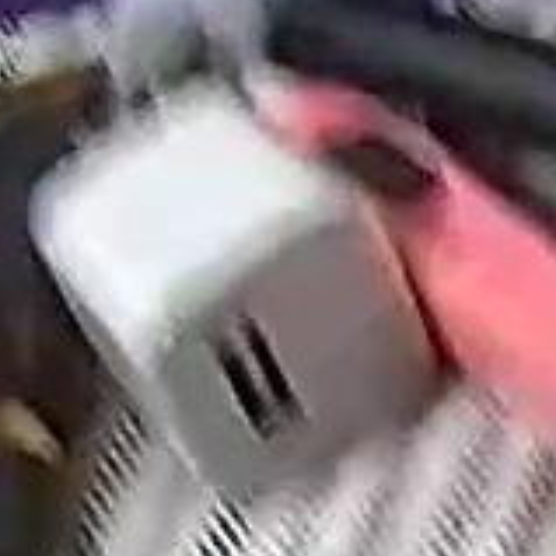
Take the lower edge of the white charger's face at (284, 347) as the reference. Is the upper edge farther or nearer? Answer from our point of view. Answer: Nearer.
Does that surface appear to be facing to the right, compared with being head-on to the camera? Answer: Yes.
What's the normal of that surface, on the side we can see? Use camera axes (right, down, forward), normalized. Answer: (0.30, 0.31, -0.90)
